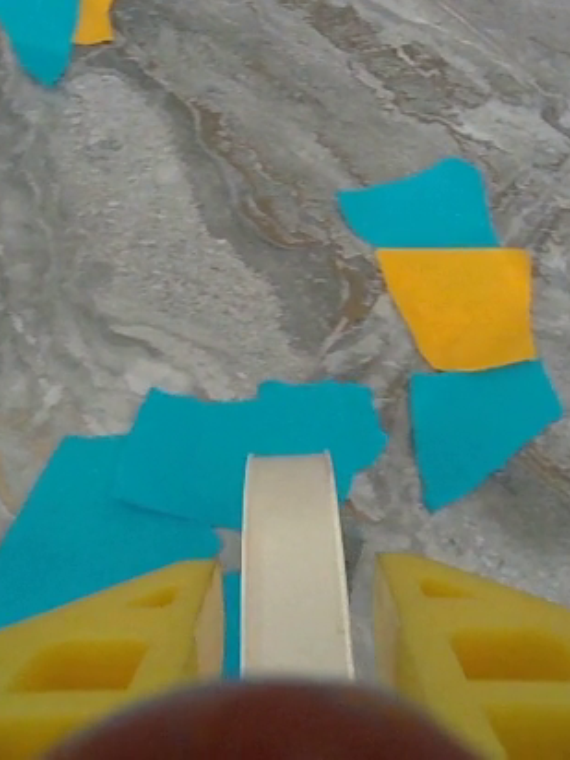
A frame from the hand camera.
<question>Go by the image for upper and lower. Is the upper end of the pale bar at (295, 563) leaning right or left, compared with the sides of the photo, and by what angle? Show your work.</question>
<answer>Ends: upper (285, 453); lower (305, 685)
Result: 5 degrees left</answer>
